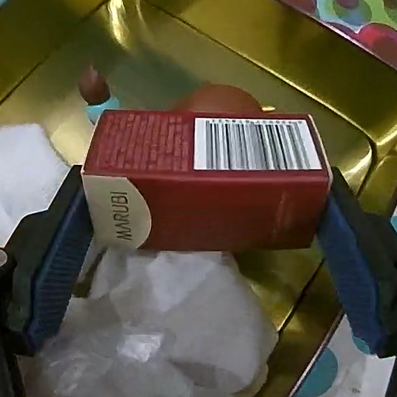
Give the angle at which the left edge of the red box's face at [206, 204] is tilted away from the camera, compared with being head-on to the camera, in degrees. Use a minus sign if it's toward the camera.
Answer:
-4
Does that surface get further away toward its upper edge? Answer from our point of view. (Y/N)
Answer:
N
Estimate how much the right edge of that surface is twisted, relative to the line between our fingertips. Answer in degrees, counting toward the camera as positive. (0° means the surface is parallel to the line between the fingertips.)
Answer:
-3
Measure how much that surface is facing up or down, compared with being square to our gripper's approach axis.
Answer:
down by 11°
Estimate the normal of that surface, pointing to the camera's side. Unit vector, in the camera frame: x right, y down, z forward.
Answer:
(0.04, 0.68, -0.73)
